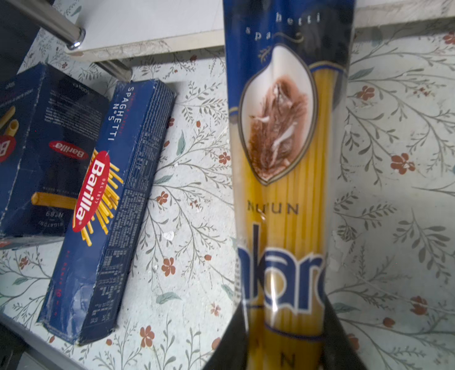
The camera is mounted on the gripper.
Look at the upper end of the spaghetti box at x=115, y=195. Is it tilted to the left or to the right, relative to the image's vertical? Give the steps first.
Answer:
Ends: upper x=154, y=78; lower x=64, y=346
Result: to the right
